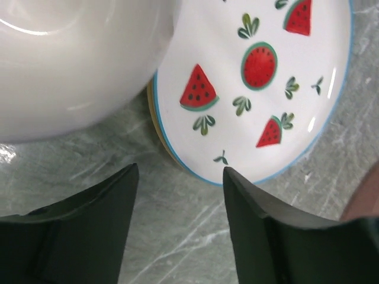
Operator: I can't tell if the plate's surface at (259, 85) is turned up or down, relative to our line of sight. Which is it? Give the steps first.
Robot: Normal (right, down, forward): (0.42, 0.35, -0.84)
Result: Down
